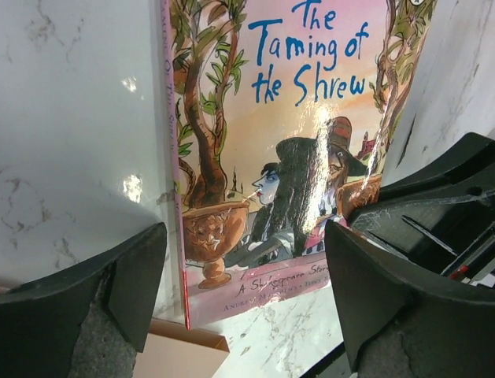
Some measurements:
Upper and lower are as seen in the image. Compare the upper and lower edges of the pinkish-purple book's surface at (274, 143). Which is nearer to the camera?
Upper.
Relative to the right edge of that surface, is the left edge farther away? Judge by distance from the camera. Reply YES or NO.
NO
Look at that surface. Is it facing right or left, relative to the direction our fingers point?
Right.
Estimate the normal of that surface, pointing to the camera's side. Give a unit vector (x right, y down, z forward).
x=0.38, y=0.43, z=-0.82
